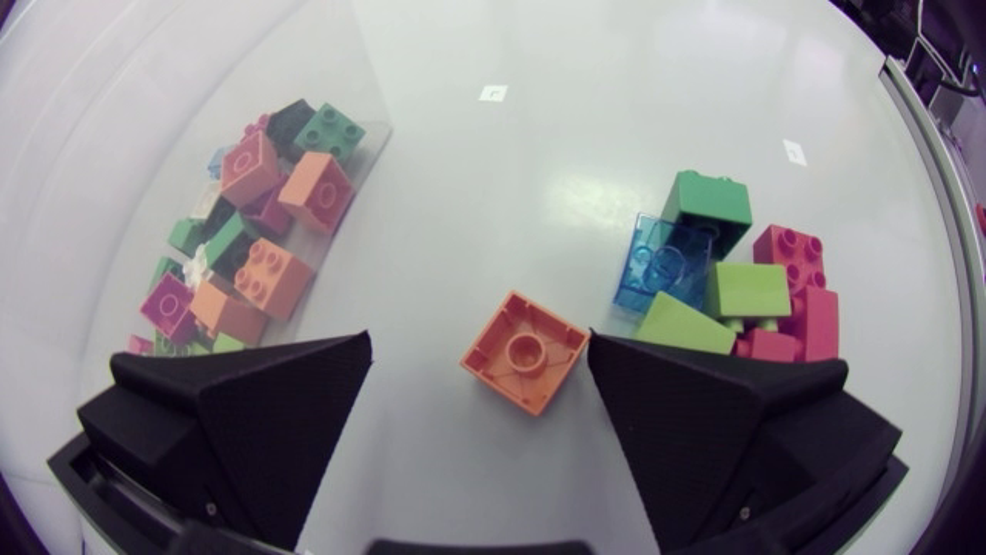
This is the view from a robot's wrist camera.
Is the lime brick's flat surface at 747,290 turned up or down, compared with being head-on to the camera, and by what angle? Up by 24 deg
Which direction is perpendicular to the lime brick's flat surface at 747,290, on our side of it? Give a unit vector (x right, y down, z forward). x=-0.16, y=-0.39, z=-0.91
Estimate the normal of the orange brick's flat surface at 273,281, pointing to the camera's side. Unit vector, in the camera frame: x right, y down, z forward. x=0.97, y=0.21, z=-0.15
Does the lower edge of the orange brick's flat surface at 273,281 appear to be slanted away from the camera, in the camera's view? Yes
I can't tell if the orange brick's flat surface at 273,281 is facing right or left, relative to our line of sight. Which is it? Right
